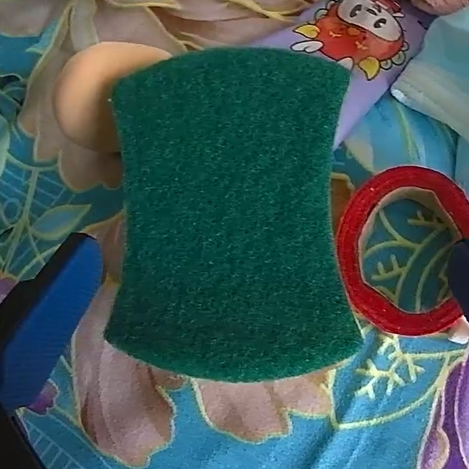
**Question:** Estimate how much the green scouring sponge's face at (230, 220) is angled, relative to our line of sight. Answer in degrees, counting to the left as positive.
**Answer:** 10

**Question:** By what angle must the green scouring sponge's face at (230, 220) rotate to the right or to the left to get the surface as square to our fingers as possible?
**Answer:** turn it 5 deg right

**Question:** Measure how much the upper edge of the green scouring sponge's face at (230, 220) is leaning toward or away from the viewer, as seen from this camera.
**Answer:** 2 deg away

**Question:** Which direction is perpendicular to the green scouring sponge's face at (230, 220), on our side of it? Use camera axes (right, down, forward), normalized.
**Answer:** (-0.16, 0.00, -0.99)

